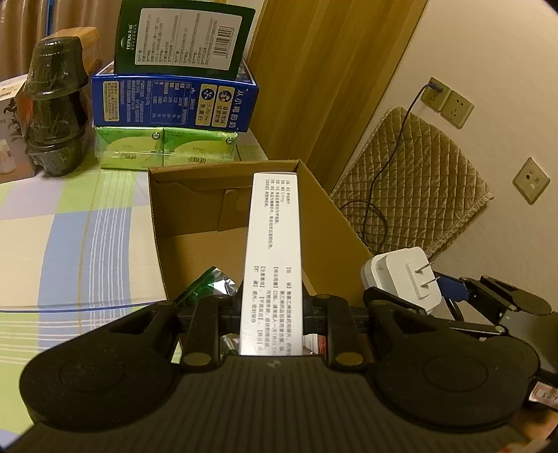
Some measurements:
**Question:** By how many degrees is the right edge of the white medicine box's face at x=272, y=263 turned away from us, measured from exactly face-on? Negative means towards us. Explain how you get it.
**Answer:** Normal (right, down, forward): (0.07, -0.54, -0.84)
Result: 3

